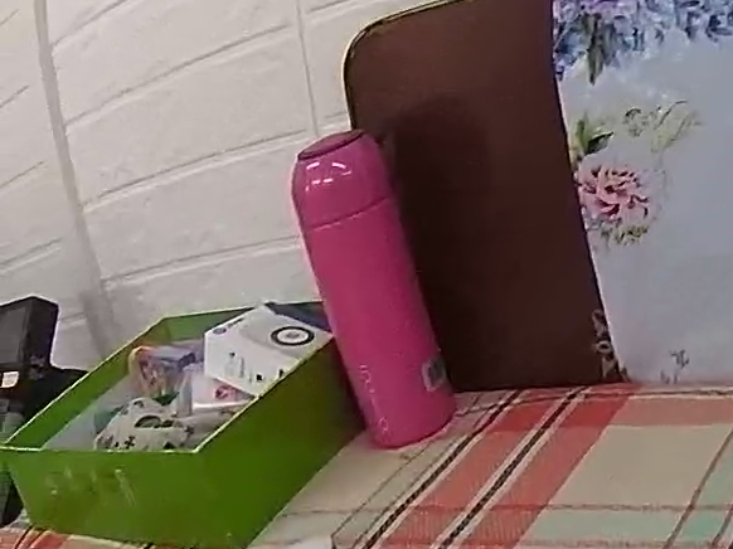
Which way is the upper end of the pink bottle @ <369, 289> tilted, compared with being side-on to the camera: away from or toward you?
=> Toward me.
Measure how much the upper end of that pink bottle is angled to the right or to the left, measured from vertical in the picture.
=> 16 degrees to the left.
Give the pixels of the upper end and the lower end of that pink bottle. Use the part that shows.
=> <331, 135> and <418, 440>
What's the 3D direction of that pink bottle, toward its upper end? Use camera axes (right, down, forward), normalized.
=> x=-0.31, y=-0.91, z=-0.26
